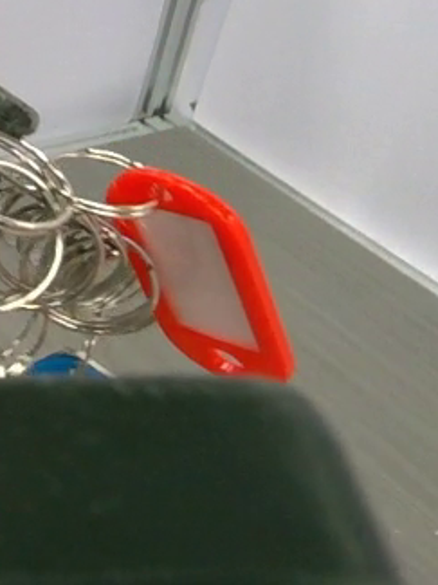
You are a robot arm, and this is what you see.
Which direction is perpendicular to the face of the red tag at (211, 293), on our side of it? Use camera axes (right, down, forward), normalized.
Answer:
x=-0.42, y=0.75, z=-0.51
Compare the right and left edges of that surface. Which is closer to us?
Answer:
right
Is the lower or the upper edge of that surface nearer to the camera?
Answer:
upper
